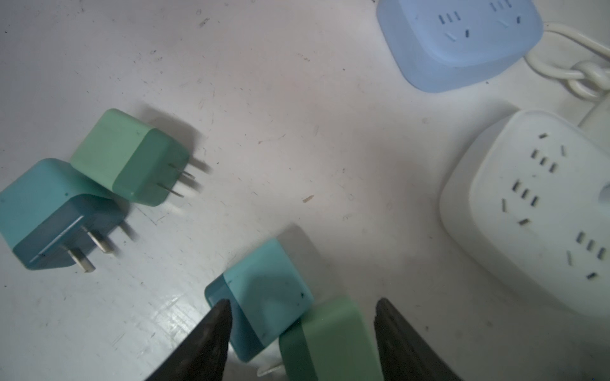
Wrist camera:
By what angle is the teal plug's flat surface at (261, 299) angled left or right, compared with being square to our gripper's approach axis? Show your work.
Normal (right, down, forward): x=0.11, y=-0.23, z=-0.97
Fingers: x=-0.01, y=-0.46, z=0.89
Result: right by 8°
